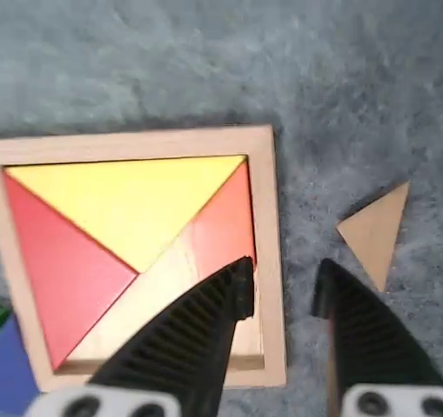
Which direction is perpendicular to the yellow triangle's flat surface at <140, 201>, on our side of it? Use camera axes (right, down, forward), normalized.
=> x=-0.17, y=0.33, z=-0.93
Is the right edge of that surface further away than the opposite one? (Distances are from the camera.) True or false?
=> False.
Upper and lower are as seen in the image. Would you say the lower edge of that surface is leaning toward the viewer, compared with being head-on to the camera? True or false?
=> False.
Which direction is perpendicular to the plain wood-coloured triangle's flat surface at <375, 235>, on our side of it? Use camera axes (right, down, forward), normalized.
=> x=-0.27, y=0.08, z=-0.96
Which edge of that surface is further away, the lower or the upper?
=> The lower edge.
